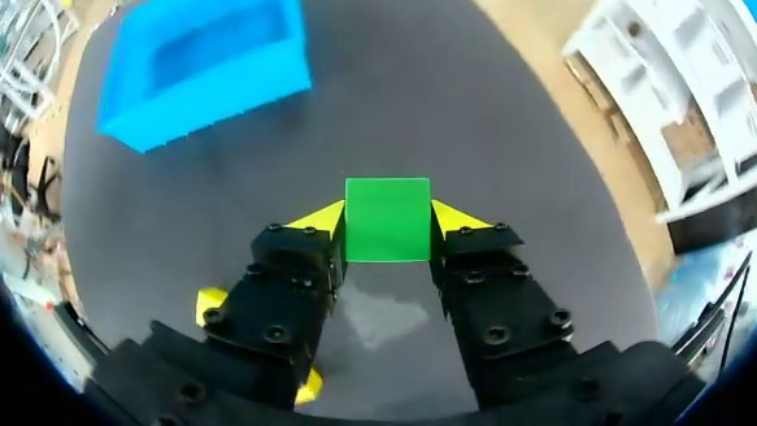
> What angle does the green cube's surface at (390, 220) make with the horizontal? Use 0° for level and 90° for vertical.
5 deg
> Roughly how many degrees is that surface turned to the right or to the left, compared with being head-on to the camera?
Left by 1 deg
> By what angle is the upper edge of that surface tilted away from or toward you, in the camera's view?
0 deg
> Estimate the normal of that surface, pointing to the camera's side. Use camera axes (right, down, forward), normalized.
(-0.06, -0.03, -1.00)
